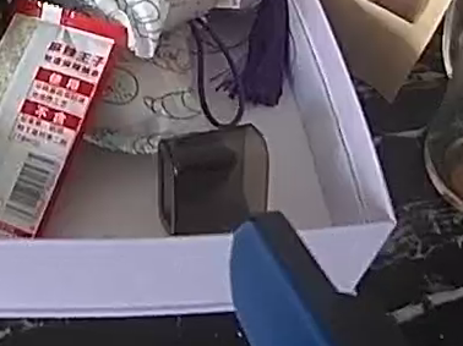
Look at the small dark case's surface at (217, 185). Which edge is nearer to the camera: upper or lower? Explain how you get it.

Normal (right, down, forward): [0.47, 0.19, -0.86]
Result: the upper edge

